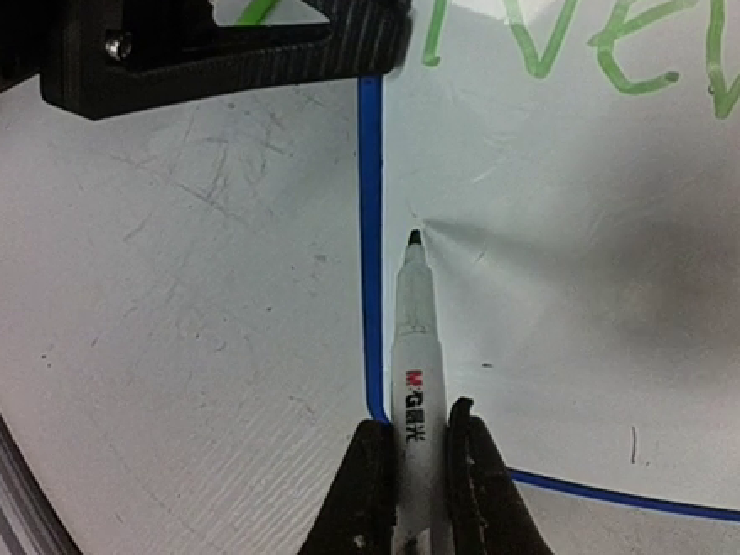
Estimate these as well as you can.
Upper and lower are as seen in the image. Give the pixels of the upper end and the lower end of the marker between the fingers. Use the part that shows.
x=413, y=231 and x=422, y=554
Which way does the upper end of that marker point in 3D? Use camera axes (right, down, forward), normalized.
(0.05, -0.62, 0.79)
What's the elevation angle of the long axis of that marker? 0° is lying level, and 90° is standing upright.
32°
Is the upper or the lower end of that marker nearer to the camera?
lower
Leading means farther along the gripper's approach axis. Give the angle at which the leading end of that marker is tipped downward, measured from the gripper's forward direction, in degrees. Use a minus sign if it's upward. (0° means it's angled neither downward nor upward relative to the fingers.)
1
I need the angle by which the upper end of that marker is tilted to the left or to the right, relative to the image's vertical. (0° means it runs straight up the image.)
2° left
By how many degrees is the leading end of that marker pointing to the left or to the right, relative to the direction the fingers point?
1° left
